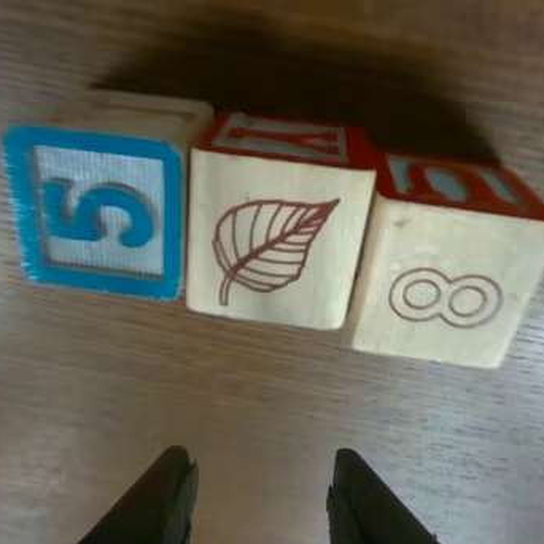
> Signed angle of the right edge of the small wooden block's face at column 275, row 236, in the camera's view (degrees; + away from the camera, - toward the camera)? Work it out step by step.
Normal (right, down, forward): (-0.10, 0.43, -0.90)
Result: -6
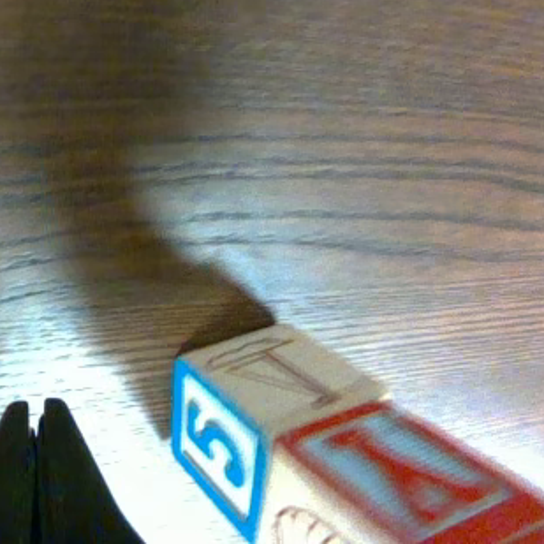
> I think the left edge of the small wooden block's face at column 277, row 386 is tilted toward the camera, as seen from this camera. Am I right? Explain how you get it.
Normal (right, down, forward): (0.08, -0.89, -0.44)
Result: Yes
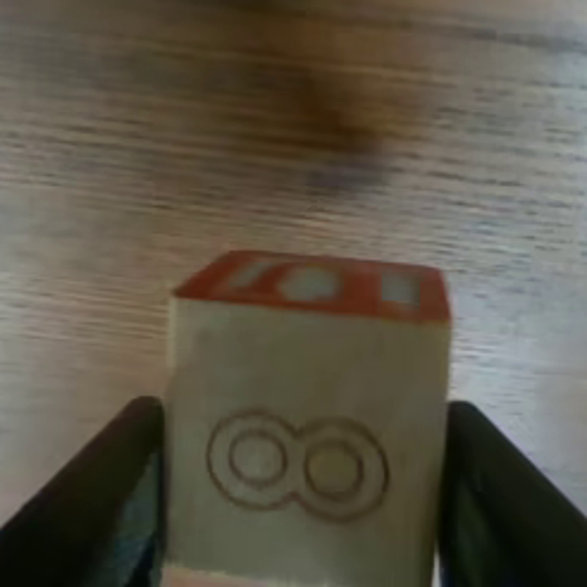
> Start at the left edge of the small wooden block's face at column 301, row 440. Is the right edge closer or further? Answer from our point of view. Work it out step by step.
Normal (right, down, forward): (-0.16, 0.21, -0.97)
Result: Closer
